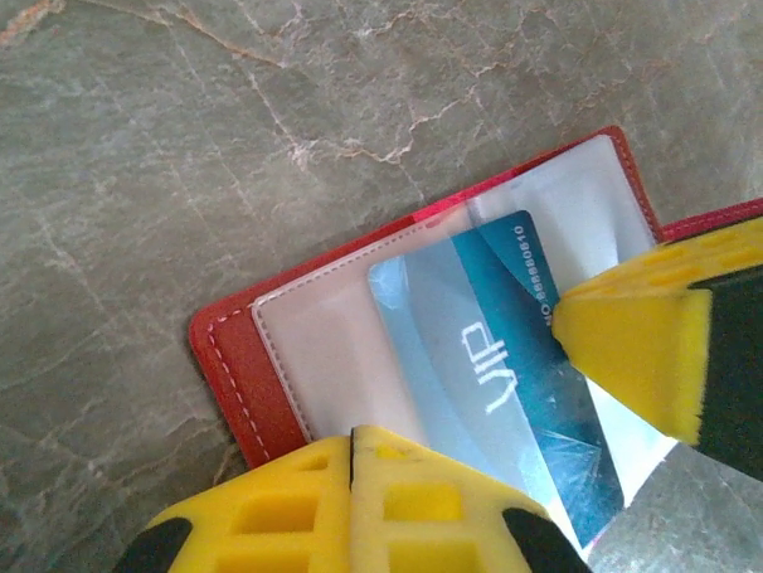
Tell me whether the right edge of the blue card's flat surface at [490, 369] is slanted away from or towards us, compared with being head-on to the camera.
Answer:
away
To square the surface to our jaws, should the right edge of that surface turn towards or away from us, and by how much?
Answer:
turn it 28 degrees towards us
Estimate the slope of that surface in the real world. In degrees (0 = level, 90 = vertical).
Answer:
6 degrees
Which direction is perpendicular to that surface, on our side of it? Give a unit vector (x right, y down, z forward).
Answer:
[0.50, -0.14, -0.86]
